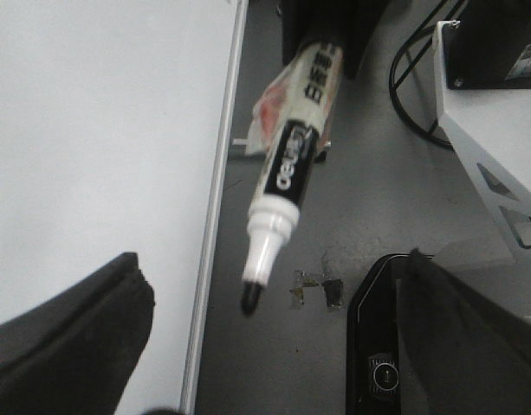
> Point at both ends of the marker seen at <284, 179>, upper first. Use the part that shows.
<325, 42> and <243, 314>
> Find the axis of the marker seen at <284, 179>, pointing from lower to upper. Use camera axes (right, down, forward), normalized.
(0.27, -0.87, 0.41)
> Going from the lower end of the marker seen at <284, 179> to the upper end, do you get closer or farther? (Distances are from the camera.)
farther
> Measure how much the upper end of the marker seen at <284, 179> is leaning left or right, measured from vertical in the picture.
17° right
